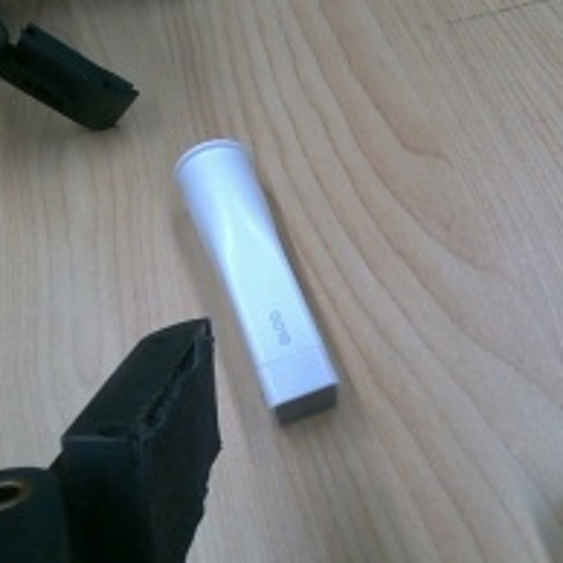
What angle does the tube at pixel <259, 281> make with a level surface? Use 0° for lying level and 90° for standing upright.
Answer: 3°
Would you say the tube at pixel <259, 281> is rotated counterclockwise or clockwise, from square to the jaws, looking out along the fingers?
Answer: counterclockwise
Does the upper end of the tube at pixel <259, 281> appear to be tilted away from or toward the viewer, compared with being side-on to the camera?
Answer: away from the viewer
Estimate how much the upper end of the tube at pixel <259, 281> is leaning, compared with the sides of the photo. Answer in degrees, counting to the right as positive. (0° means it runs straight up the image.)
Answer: -23
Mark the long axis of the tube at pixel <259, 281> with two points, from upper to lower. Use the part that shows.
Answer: <201, 144> and <316, 413>
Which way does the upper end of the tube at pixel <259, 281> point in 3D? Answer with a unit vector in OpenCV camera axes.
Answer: [-0.35, -0.80, 0.48]
